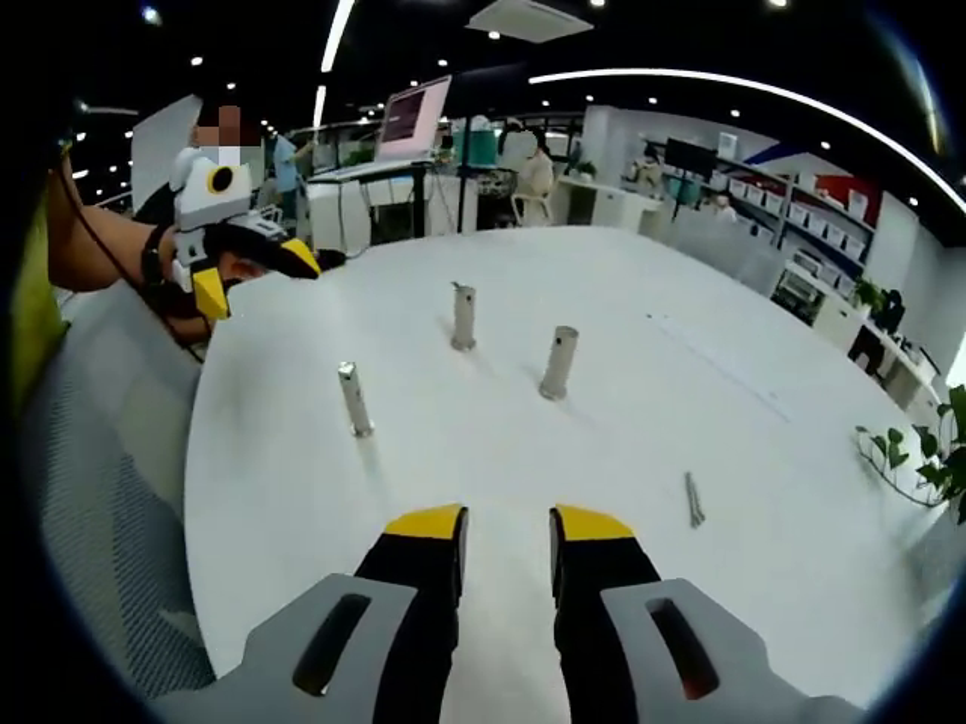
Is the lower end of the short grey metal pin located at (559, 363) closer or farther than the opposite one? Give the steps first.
Ends: lower (550, 399); upper (568, 327)
Axis, upper to lower (right, down, forward): [-0.06, 0.80, 0.60]
Result: Farther
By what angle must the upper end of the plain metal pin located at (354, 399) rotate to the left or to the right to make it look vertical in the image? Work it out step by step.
Ends: upper (345, 362); lower (364, 436)
Result: Turn it 14 degrees right
